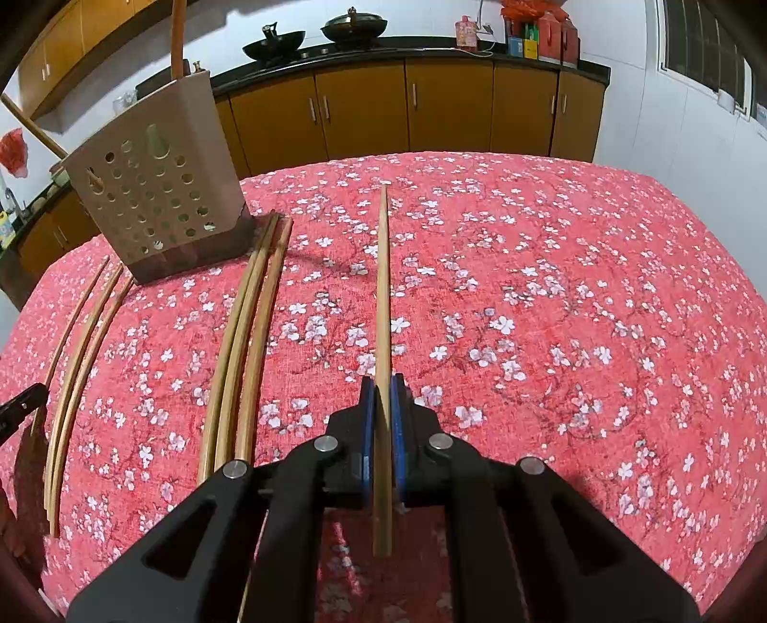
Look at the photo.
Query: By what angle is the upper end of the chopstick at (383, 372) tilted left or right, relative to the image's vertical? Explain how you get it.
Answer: Ends: upper (383, 185); lower (383, 556)
Result: 0°
